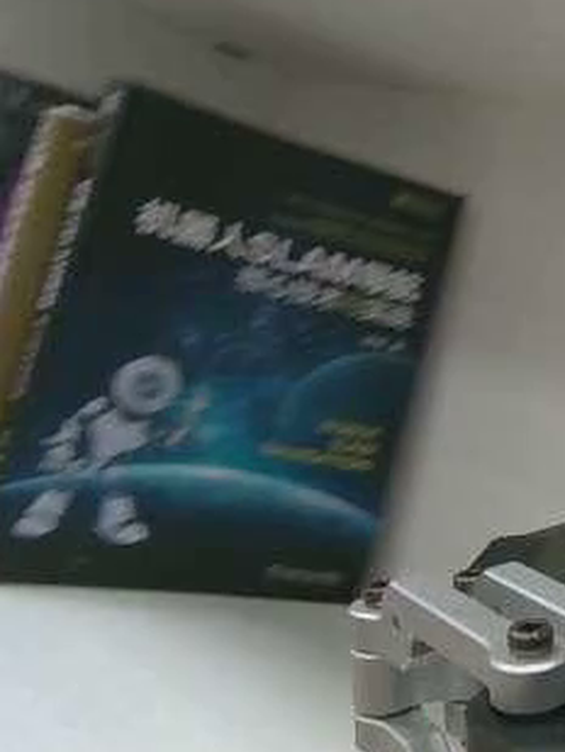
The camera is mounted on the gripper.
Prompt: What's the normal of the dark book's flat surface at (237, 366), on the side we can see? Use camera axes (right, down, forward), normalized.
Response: [0.25, 0.07, -0.96]

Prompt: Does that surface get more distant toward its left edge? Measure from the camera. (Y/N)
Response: N

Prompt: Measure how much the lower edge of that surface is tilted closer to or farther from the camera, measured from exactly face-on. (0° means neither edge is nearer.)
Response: farther by 4 deg

